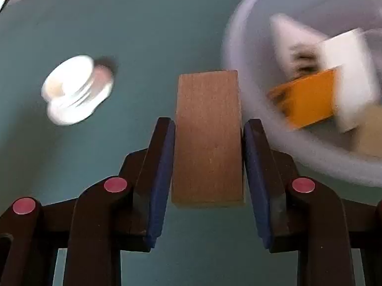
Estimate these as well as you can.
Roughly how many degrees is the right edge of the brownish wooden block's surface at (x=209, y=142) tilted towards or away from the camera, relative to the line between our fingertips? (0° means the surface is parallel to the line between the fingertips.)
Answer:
Towards by 10°.
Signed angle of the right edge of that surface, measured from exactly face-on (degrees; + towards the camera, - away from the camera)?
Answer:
10
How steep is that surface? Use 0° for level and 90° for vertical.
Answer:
10°.
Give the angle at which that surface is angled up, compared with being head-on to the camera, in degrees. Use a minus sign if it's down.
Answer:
22
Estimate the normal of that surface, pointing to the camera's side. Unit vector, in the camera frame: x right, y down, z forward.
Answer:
[-0.21, -0.37, -0.90]
